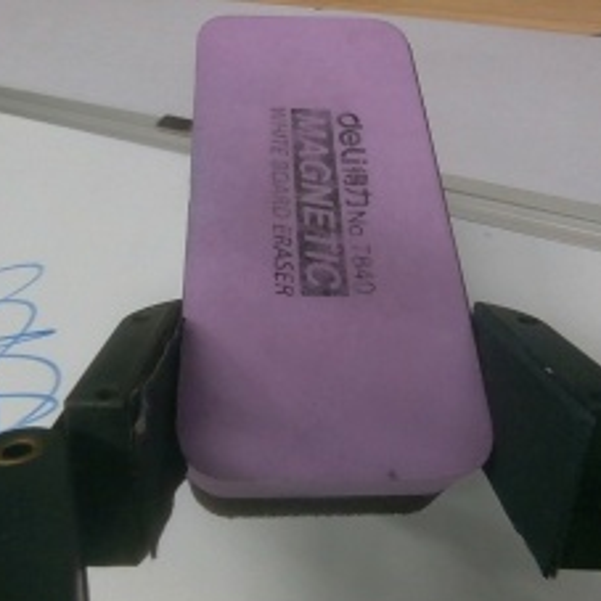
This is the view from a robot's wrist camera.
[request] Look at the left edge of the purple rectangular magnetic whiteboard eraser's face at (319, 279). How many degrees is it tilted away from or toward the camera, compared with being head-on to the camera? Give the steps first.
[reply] Normal (right, down, forward): (0.07, -0.48, -0.87)
Result: 7° toward
